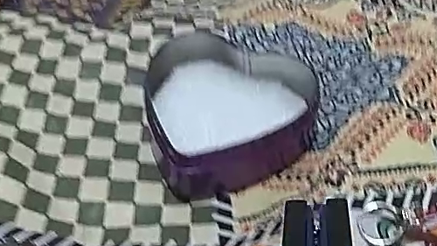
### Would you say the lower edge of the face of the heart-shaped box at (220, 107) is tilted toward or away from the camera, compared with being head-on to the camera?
toward the camera

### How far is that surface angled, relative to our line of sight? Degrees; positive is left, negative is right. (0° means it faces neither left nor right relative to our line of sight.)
5

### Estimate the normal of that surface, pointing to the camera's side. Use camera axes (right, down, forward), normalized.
x=-0.07, y=-0.70, z=-0.71

